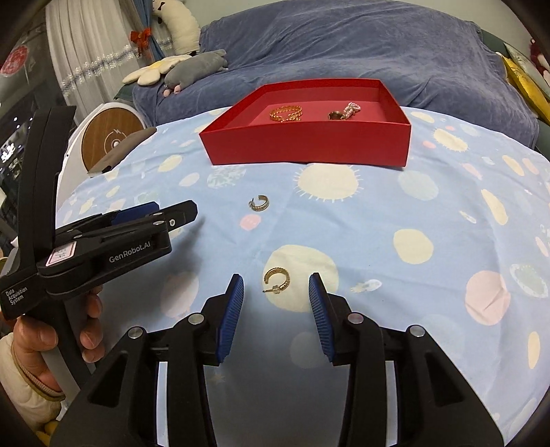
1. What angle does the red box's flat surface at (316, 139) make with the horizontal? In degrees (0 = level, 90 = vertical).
89 degrees
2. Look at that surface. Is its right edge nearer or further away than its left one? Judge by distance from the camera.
Nearer
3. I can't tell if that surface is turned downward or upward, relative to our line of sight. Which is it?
Down
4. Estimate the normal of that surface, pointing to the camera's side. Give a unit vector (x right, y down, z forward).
(-0.28, 0.76, -0.58)
